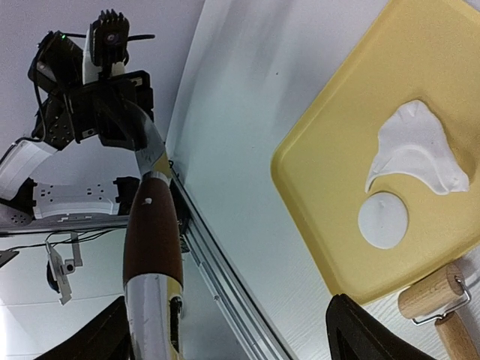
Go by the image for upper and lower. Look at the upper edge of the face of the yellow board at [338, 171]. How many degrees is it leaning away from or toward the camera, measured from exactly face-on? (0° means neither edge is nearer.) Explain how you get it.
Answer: Normal (right, down, forward): x=-0.81, y=0.03, z=-0.58
Result: 0°
